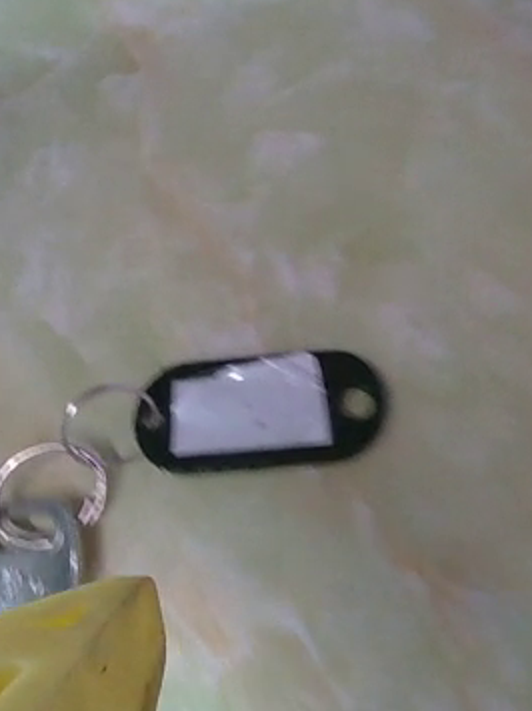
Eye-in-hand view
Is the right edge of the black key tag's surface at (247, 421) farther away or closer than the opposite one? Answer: Closer
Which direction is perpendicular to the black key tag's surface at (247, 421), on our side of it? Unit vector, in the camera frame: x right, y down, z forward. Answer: [-0.21, -0.21, -0.95]
